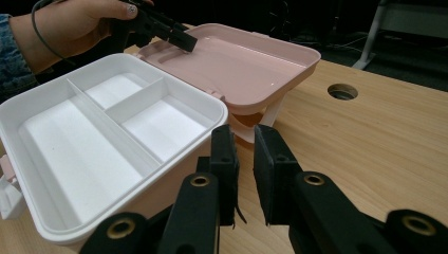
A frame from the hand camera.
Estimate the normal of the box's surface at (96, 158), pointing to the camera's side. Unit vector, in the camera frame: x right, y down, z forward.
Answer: (-0.12, -0.70, -0.70)
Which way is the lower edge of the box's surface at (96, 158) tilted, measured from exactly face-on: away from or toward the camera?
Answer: Toward the camera.
